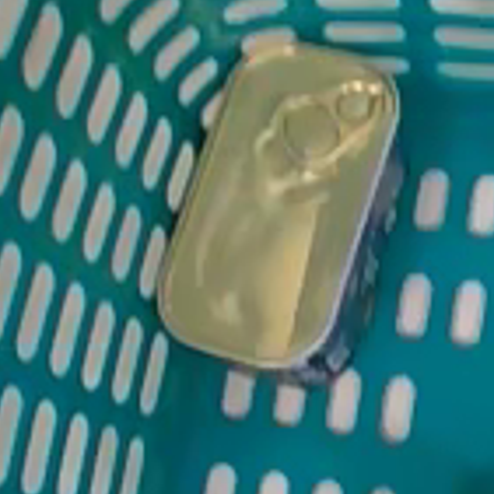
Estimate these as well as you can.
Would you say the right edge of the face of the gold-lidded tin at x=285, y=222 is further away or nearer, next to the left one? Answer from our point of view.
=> Nearer
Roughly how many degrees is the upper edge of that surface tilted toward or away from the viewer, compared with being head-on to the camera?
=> 18 deg away from the viewer
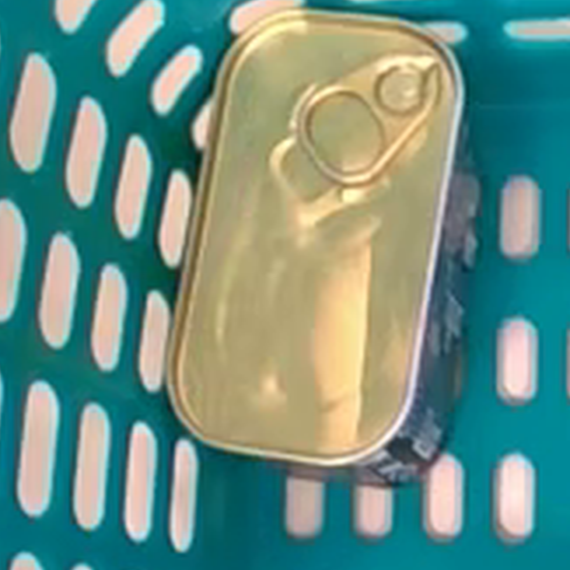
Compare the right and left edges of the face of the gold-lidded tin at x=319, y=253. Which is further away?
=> The left edge
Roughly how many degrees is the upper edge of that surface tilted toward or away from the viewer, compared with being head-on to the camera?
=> 19 deg away from the viewer
